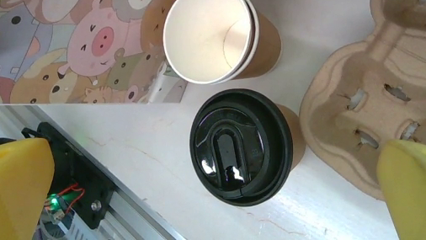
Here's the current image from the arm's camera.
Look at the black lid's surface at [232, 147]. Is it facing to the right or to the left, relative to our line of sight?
To the left
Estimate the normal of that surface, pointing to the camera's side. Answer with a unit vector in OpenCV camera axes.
(-0.52, 0.03, -0.85)
